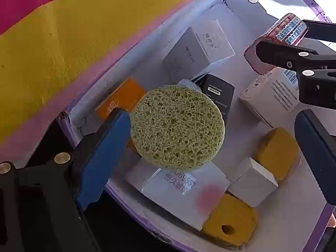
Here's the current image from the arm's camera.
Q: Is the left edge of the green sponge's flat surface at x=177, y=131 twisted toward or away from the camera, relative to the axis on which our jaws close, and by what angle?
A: Toward the camera by 8 degrees.
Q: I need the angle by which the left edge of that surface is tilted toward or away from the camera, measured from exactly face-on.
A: 0 degrees.
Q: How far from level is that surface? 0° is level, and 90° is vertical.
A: 21 degrees.
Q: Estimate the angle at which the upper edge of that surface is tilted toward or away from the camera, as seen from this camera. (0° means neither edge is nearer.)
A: 0 degrees.
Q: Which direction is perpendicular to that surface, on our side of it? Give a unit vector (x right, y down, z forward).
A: (-0.03, -0.02, -1.00)
